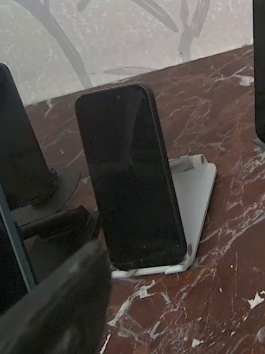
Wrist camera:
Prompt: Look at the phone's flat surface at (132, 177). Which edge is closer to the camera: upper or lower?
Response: Upper

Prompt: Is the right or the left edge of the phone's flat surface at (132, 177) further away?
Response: Left

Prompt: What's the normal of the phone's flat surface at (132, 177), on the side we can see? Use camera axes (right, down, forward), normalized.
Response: [-0.50, 0.36, -0.79]

